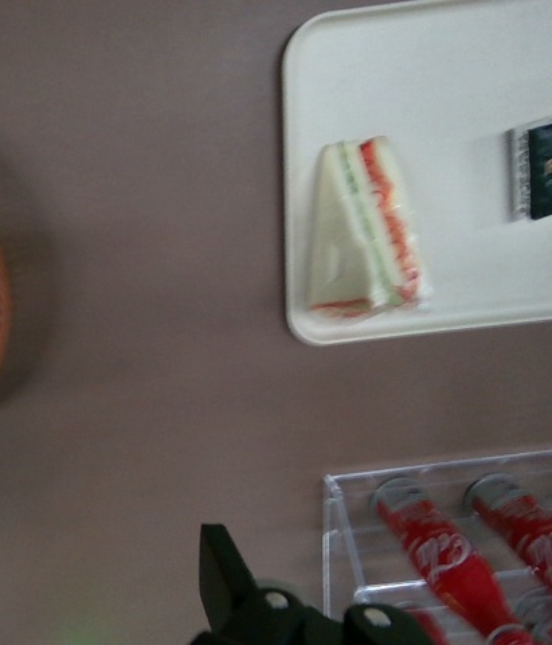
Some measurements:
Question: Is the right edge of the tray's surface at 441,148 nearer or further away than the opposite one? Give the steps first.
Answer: Normal (right, down, forward): [0.26, 0.32, -0.91]
Result: Further away

